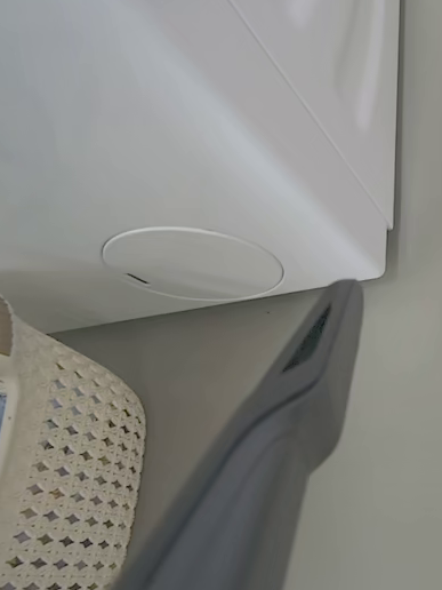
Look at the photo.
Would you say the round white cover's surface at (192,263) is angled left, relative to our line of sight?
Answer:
yes
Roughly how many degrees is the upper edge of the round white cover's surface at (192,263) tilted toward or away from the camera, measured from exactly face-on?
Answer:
64° toward the camera
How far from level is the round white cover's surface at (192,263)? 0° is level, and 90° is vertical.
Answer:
90°
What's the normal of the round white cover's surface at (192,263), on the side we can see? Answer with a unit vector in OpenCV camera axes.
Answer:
(-0.13, 0.91, -0.39)
